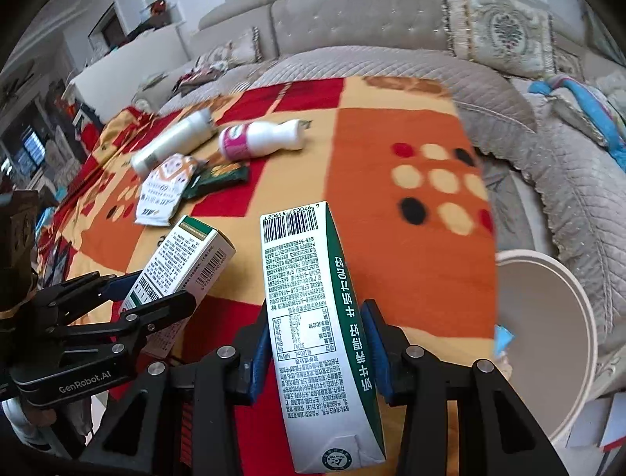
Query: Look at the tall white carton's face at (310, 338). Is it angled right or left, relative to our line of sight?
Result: Left.
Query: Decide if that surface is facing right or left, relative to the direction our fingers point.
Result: Left.
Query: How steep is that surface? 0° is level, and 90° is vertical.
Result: 5°.
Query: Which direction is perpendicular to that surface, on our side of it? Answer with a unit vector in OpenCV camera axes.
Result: x=-0.21, y=-0.49, z=-0.84
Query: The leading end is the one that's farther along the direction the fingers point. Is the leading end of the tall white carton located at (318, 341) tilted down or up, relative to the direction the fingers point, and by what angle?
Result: 44° up.
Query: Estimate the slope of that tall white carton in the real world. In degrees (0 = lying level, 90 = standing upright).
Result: 5°.
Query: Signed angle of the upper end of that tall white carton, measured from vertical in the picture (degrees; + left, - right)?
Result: 11
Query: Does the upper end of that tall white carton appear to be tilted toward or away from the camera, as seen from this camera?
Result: Away.
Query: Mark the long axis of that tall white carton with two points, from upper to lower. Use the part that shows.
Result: (292, 206) and (346, 471)
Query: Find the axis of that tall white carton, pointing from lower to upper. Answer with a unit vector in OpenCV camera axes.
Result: x=-0.18, y=-0.83, z=0.53
